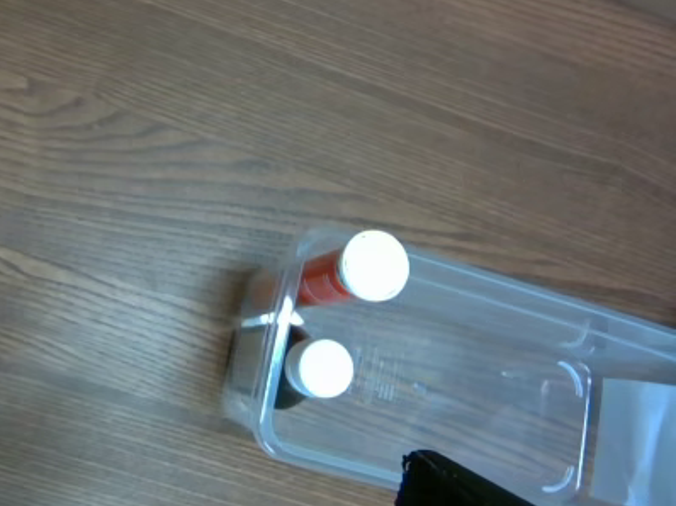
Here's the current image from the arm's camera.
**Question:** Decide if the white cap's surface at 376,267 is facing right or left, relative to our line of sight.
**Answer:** Right.

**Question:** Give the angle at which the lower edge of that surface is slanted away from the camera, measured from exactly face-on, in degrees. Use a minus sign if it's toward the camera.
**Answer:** -7

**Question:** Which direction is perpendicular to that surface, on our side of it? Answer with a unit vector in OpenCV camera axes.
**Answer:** x=0.42, y=-0.13, z=-0.90

